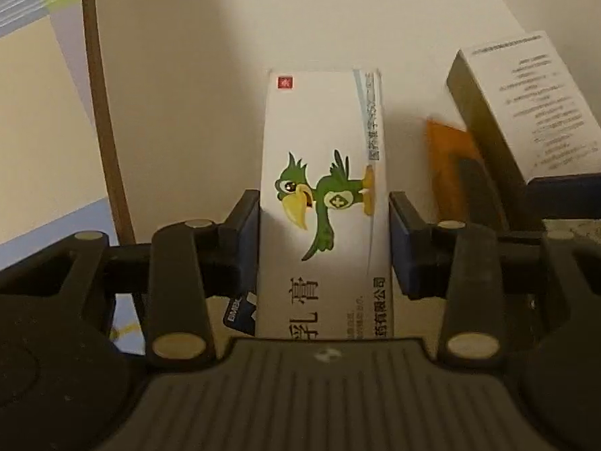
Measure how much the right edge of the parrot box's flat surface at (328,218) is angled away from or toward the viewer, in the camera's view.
0°

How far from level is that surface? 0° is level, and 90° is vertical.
6°

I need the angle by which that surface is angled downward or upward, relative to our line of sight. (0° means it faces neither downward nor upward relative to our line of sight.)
12° up

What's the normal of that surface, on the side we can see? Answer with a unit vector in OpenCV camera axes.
[-0.05, -0.19, -0.98]

